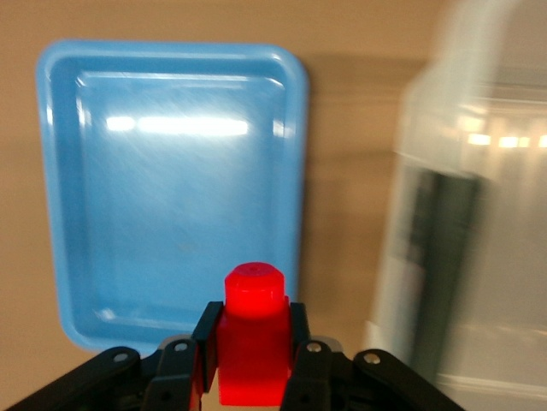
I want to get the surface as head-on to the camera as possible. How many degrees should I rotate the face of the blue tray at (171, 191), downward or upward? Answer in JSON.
{"turn": "up", "degrees": 10}

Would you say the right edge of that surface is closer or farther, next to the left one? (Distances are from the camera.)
closer

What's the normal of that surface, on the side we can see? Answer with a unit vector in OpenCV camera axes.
[-0.08, 0.20, -0.98]

